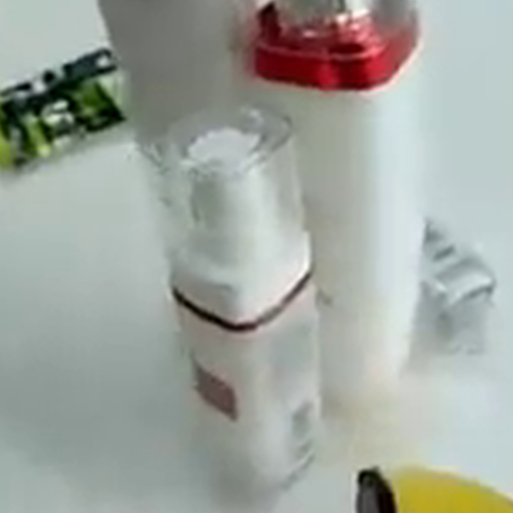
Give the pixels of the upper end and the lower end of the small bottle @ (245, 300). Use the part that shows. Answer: (211, 111) and (268, 491)
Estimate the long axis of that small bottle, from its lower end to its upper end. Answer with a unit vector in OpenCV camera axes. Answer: x=-0.13, y=-0.81, z=-0.58
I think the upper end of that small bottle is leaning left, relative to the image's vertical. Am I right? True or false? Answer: true
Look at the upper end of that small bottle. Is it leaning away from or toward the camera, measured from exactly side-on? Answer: toward
